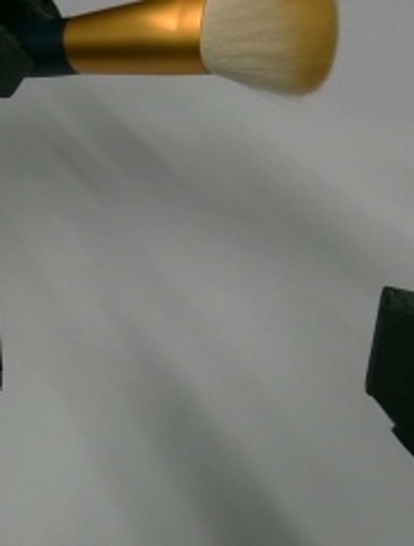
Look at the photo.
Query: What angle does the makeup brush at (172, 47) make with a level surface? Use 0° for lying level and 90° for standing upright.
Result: 1°
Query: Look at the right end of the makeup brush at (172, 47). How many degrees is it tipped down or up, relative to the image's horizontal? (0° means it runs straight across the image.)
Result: 2° down
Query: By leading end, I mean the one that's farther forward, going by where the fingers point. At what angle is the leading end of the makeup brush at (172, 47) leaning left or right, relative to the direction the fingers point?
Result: 64° left
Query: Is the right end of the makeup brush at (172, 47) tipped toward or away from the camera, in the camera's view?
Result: toward the camera
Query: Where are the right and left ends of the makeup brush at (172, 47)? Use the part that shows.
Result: (335, 53) and (15, 41)
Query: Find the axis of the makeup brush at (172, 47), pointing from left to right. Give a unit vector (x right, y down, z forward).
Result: x=0.94, y=0.21, z=-0.26
